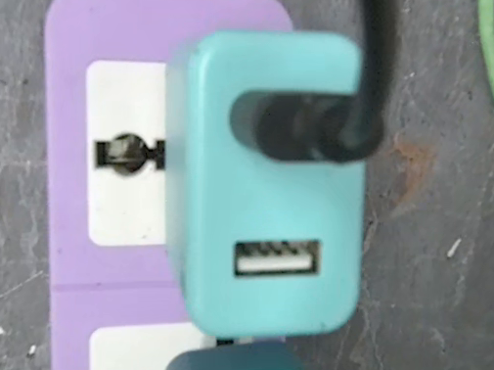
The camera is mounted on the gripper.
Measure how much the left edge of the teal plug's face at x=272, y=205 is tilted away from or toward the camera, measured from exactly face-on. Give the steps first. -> Normal (right, down, forward): [0.15, 0.15, -0.98]
Result: 11 deg toward the camera
